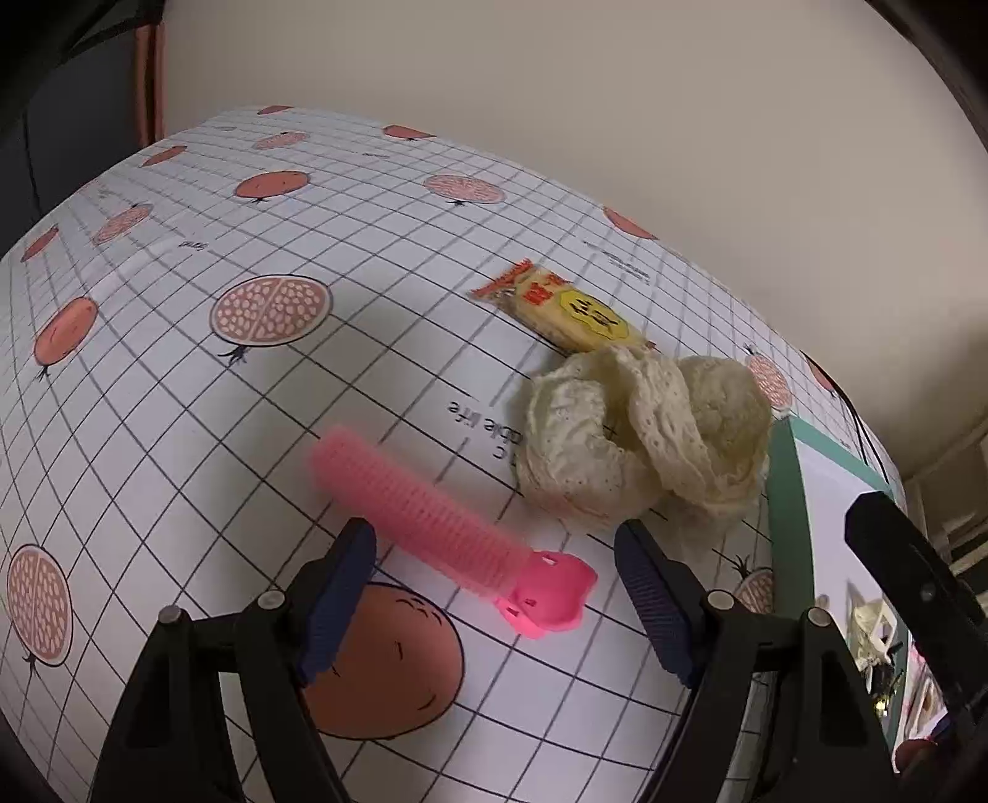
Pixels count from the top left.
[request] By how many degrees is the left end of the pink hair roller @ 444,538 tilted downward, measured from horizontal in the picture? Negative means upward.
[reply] -34
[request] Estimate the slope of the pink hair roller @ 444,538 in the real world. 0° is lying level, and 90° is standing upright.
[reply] 2 degrees
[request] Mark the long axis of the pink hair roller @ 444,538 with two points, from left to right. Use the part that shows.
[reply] 316,443 and 580,621
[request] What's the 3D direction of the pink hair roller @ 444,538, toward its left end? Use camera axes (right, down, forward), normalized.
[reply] [-0.83, -0.55, 0.08]
